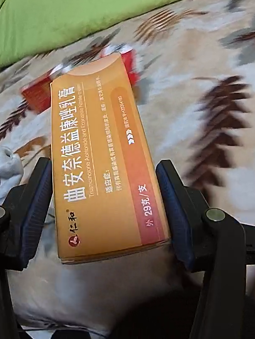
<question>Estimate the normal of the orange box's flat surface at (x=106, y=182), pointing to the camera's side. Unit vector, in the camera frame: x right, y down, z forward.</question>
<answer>x=-0.13, y=-0.44, z=-0.89</answer>
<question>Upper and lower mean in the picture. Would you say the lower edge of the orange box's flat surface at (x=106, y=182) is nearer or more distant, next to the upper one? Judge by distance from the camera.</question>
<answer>nearer</answer>
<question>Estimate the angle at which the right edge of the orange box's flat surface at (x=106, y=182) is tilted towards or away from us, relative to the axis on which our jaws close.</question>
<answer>towards by 12°</answer>
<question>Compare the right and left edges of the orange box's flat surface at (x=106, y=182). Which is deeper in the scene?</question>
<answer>left</answer>
